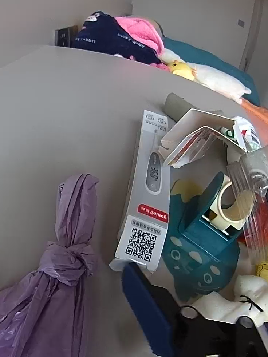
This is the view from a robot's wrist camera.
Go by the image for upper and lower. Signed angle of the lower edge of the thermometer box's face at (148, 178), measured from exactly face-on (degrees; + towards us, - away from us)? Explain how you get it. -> Normal (right, down, forward): [0.31, -0.69, -0.66]
Result: 47
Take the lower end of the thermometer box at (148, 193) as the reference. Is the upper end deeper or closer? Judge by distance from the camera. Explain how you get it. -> Ends: upper (150, 110); lower (136, 274)
Axis, lower to upper (right, down, forward): [0.10, -0.68, 0.73]
Result: deeper
